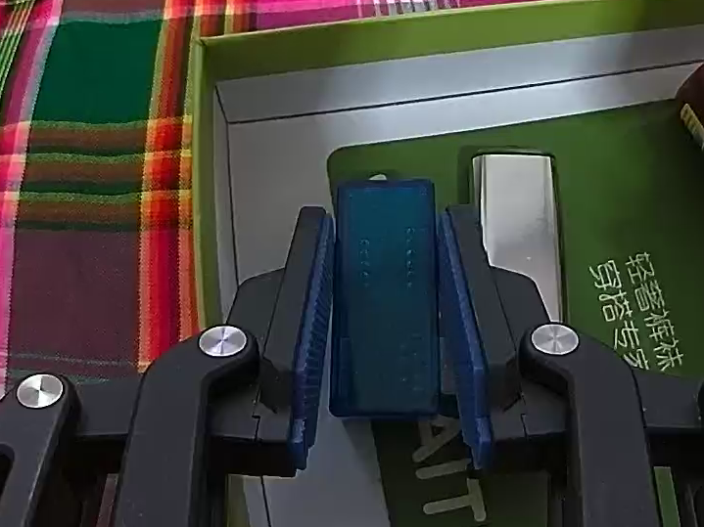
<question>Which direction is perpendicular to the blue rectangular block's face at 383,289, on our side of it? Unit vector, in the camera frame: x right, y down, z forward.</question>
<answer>[-0.07, -0.32, -0.95]</answer>
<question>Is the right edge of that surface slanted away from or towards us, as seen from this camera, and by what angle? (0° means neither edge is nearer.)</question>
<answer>1 degree towards us</answer>
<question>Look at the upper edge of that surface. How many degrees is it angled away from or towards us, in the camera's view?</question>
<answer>16 degrees away from us</answer>
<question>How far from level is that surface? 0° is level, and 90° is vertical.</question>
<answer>4 degrees</answer>
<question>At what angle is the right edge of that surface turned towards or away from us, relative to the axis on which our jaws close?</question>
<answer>2 degrees towards us</answer>
